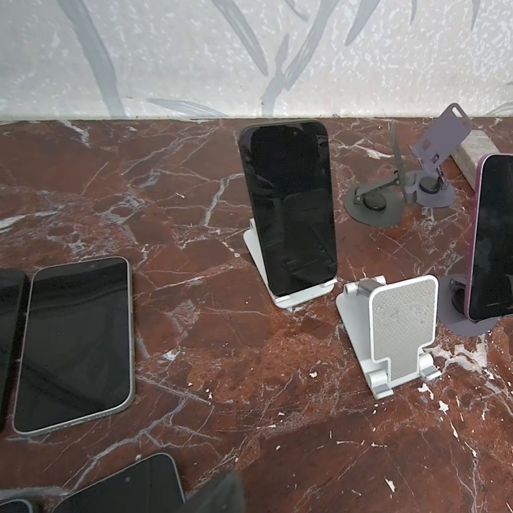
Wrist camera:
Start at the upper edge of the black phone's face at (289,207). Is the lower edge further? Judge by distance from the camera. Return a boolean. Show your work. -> Normal (right, down, forward): [0.27, 0.43, -0.86]
Result: True
